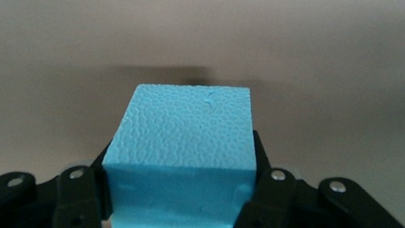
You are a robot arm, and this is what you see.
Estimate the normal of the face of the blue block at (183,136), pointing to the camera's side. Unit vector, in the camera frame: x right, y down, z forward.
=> [0.03, -0.75, -0.66]
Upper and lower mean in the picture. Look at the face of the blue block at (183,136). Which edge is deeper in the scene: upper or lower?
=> The upper edge
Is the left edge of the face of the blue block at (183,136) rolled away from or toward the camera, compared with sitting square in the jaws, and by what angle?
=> Toward the camera by 4°
